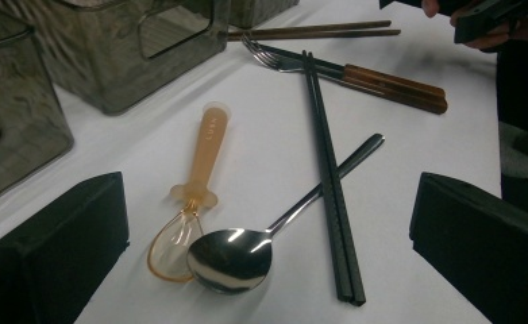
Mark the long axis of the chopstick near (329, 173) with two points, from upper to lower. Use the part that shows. (307, 50) and (352, 306)
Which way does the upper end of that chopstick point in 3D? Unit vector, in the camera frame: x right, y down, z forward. x=0.01, y=-0.75, z=0.66
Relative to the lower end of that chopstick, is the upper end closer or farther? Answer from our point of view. farther
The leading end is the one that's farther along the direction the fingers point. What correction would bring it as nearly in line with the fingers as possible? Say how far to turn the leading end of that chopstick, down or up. turn it down by 31°
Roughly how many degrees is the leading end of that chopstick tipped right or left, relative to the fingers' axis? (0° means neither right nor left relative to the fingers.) right by 4°
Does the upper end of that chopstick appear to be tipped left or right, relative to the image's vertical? left
